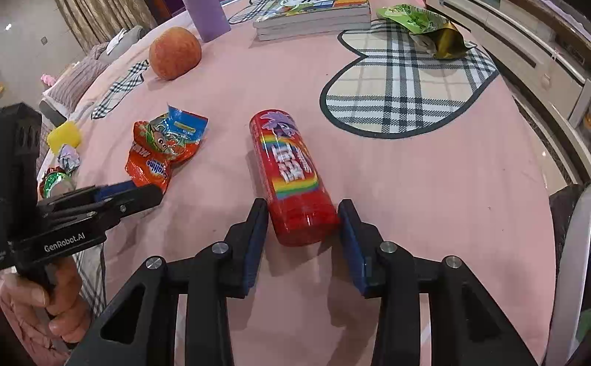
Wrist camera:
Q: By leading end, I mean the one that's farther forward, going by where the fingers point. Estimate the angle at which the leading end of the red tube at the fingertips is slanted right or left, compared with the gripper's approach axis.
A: 20 deg left
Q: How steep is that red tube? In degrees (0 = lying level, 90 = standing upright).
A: 0 deg
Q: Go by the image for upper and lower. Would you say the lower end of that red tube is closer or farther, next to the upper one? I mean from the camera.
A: closer
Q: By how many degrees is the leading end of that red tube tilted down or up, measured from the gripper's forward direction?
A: 33 deg up
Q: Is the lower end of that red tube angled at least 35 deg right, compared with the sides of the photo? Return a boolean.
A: false
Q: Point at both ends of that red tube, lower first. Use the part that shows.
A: column 313, row 243 and column 268, row 109
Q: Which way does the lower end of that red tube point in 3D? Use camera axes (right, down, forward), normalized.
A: (0.28, 0.80, -0.53)
